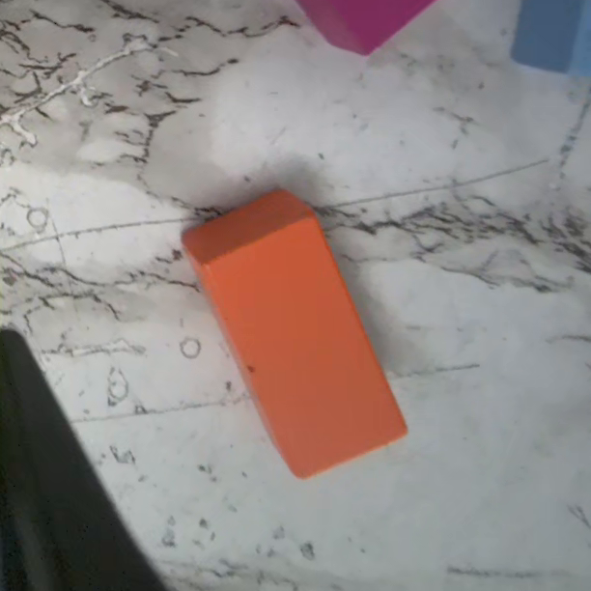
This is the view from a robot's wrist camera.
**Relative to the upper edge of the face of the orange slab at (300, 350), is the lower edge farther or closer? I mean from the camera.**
Farther

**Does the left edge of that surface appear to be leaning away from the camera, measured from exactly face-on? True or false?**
False

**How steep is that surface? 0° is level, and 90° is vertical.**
1 degree

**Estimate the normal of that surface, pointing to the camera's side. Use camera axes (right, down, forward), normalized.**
[0.43, 0.45, -0.78]

